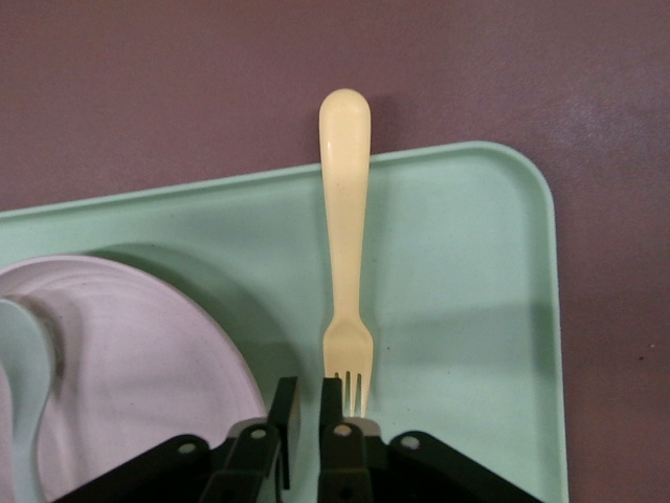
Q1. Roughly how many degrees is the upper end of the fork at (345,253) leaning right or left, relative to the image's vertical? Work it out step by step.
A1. Ends: upper (343,89); lower (347,416)
Result: left by 1 degree

